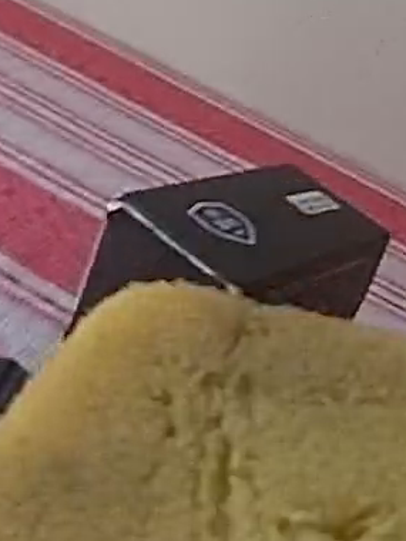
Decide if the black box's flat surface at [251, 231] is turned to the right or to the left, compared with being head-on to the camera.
to the right

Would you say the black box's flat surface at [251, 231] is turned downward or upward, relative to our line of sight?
upward

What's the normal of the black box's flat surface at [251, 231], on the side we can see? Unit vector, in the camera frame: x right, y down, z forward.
x=0.39, y=-0.77, z=-0.51

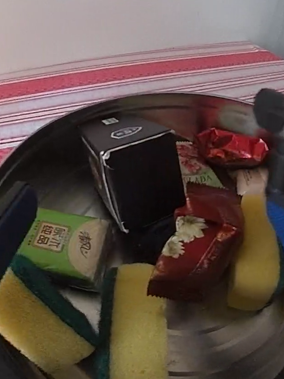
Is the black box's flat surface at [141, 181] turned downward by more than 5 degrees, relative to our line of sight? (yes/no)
yes

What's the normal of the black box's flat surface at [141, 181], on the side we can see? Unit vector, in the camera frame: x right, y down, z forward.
x=0.37, y=0.30, z=-0.88

